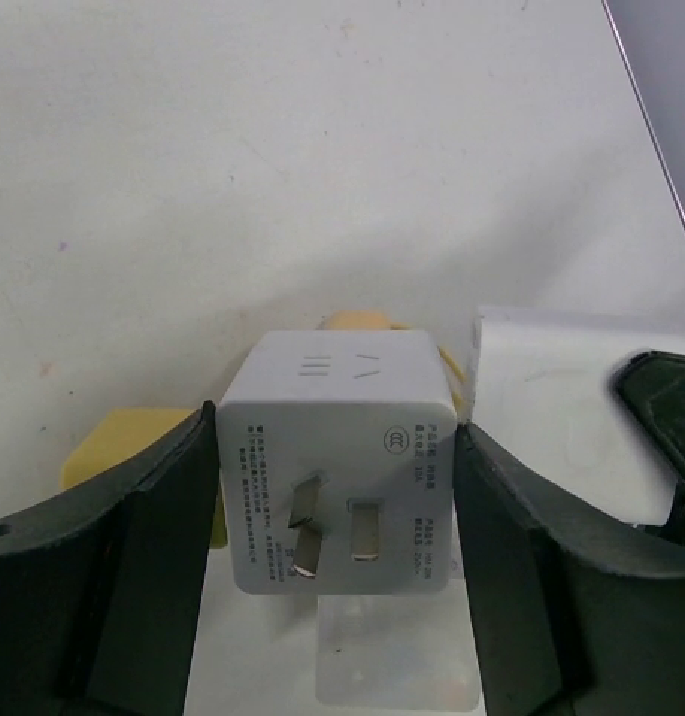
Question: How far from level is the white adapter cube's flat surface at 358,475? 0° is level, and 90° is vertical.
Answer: 46 degrees

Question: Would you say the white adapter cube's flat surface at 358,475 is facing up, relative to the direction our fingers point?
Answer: yes

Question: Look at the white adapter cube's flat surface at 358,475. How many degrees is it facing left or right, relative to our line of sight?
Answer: left by 2 degrees

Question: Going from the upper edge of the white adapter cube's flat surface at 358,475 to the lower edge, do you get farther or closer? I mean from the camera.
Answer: farther

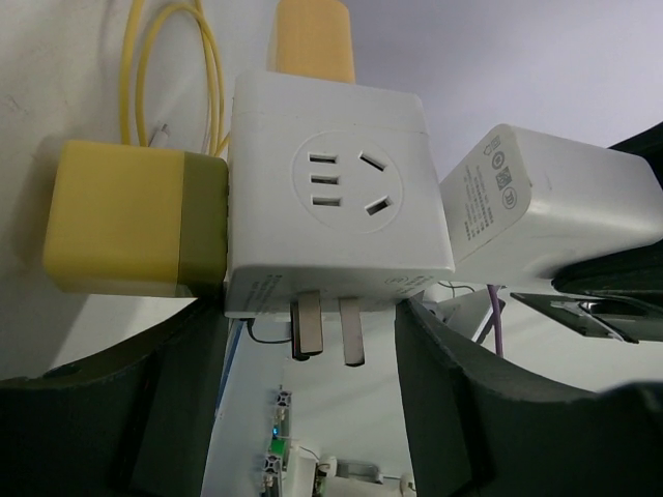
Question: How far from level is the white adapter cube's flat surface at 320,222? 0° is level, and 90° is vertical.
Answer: 75 degrees

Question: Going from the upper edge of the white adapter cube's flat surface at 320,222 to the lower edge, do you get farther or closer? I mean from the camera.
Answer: closer

